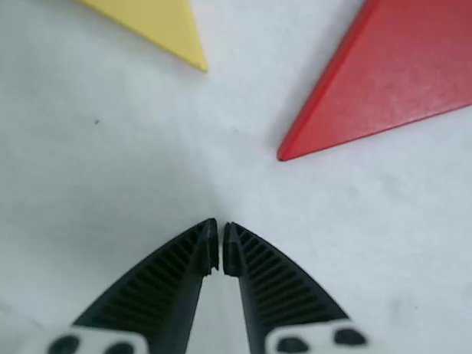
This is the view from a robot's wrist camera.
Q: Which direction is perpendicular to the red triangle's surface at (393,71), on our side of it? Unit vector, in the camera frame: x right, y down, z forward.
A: (-0.02, 0.31, -0.95)
